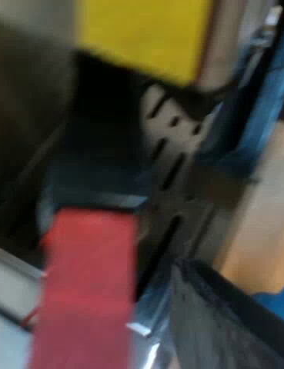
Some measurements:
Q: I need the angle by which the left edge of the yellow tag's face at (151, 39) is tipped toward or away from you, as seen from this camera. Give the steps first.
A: Normal (right, down, forward): (-0.38, 0.69, -0.61)
Result: Away by 24°
